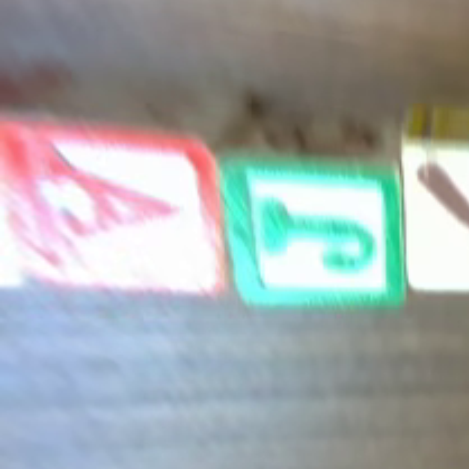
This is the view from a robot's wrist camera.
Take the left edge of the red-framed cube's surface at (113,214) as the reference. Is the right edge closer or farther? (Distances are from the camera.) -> Closer
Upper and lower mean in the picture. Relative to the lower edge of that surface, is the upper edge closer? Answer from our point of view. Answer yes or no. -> Yes
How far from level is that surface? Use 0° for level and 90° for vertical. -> 1 degree
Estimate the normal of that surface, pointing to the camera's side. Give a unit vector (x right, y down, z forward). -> (-0.23, 0.44, -0.87)
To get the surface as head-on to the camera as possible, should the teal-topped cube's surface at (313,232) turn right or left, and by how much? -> Turn it right by 12 degrees
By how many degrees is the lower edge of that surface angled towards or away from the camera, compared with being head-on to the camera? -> Away from the camera by 28 degrees
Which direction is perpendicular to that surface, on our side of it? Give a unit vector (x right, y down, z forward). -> (-0.25, 0.47, -0.85)
